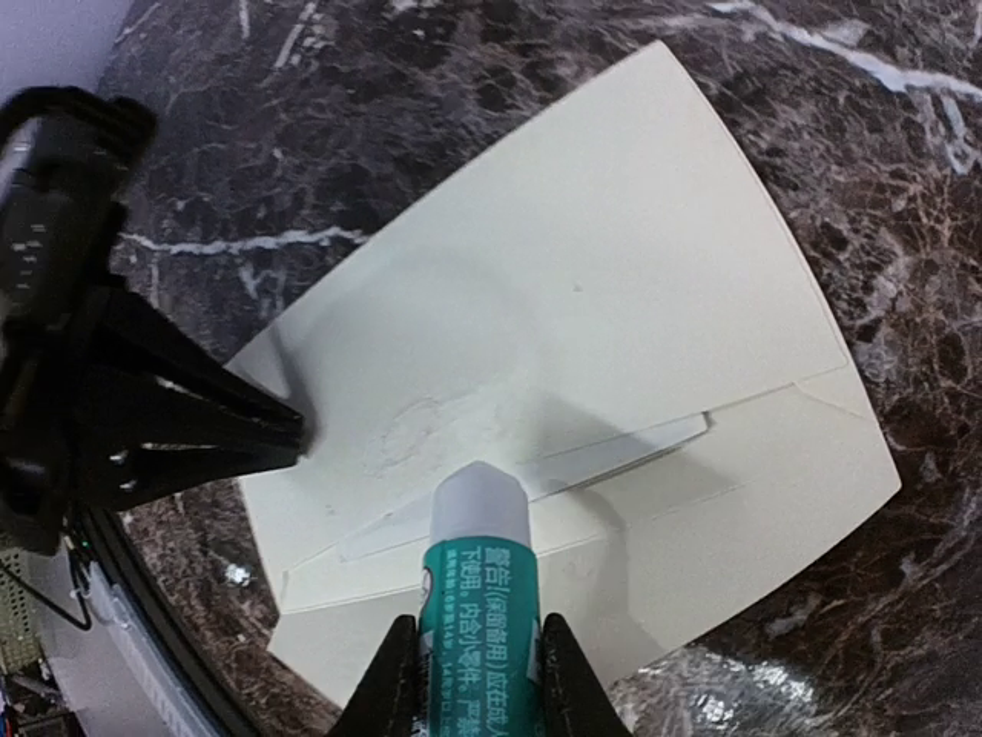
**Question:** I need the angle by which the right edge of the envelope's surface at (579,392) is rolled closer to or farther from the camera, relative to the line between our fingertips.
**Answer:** 31° closer

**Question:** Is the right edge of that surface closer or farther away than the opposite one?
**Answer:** closer

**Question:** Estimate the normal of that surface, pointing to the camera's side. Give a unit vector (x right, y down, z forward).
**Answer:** x=-0.50, y=-0.03, z=-0.86

